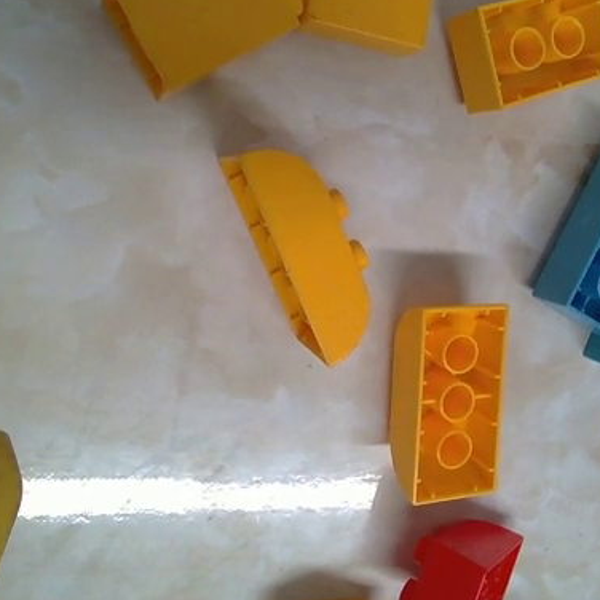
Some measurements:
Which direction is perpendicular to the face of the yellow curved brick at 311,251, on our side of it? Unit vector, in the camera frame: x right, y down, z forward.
(0.28, 0.21, -0.94)
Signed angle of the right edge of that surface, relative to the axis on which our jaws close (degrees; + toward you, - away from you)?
-19
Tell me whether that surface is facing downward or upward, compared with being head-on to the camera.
down
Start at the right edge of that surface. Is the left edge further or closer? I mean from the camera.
closer
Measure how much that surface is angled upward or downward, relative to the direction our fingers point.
19 deg up
